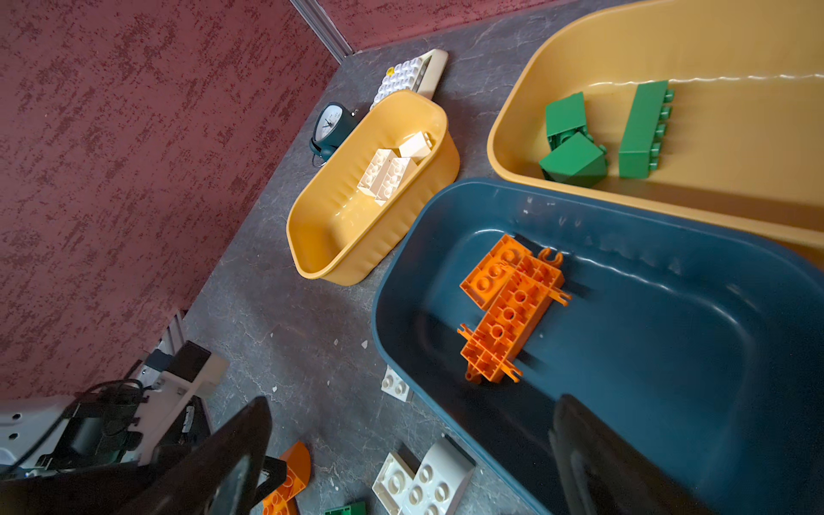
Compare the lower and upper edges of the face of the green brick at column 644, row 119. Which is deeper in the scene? the upper edge
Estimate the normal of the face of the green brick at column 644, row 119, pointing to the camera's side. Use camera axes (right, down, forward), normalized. [-0.52, -0.41, -0.75]
